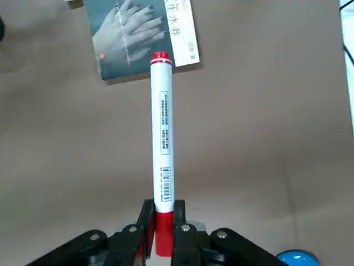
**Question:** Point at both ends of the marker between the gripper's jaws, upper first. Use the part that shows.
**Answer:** (x=161, y=52) and (x=165, y=256)

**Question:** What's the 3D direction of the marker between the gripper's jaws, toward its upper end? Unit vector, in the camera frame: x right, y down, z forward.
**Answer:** [-0.03, -1.00, 0.07]

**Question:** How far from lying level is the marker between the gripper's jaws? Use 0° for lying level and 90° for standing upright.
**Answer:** 14 degrees

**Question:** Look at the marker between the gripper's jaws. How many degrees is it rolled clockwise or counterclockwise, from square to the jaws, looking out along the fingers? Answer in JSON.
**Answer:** {"direction": "CCW", "degrees": 1}

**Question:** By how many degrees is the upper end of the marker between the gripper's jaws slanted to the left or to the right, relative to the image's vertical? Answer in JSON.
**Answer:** {"direction": "left", "degrees": 1}

